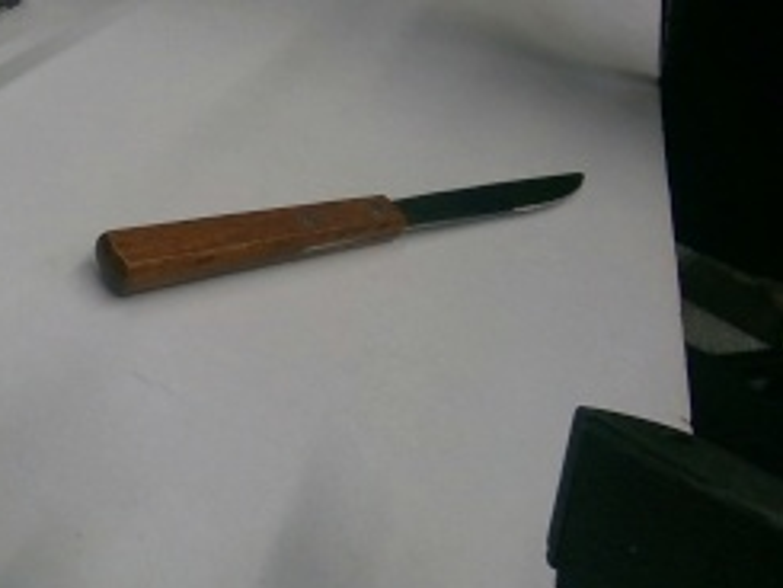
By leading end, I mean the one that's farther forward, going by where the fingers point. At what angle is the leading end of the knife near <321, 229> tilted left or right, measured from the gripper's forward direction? 60° right.
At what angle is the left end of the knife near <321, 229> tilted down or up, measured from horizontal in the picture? 10° down.
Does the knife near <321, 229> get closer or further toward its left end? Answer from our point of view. Closer.
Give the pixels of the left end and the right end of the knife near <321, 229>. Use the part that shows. <99, 269> and <583, 184>
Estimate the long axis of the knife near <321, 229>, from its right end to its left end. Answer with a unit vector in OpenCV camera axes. x=-0.66, y=0.16, z=-0.74
